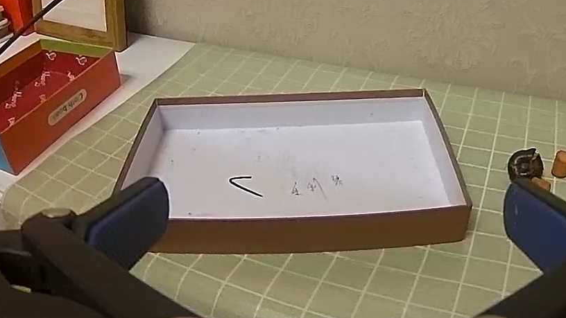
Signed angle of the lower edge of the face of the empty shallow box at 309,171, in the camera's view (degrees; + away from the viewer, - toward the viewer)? -51
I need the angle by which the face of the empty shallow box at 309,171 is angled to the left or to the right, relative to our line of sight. 4° to the left
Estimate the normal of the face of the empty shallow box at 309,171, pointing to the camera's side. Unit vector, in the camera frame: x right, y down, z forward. [-0.07, -0.79, -0.60]
